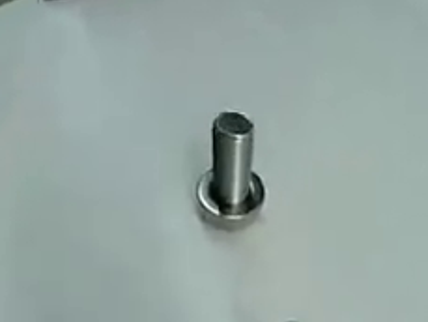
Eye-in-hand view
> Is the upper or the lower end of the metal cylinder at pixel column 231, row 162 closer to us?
upper
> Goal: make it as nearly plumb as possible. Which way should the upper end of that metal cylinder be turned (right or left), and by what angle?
0 degrees
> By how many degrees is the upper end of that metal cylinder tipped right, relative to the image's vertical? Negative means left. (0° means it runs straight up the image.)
2
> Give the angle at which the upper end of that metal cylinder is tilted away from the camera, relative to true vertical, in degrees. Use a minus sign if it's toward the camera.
3
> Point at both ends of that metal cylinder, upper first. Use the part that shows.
column 233, row 113 and column 229, row 212
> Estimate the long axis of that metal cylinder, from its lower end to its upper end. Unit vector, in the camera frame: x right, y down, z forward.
(-0.01, -0.69, -0.72)
